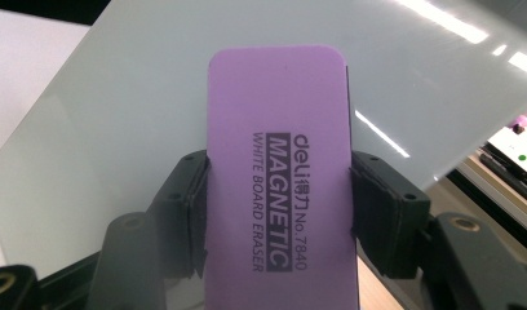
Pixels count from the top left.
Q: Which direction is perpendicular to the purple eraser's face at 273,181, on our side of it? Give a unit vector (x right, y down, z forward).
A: [-0.03, -0.15, -0.99]
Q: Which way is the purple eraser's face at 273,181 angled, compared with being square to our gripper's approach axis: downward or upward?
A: upward
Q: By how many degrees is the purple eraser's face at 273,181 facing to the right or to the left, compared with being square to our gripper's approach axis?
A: to the left by 5 degrees
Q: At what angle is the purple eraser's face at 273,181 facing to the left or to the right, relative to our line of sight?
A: 0 degrees
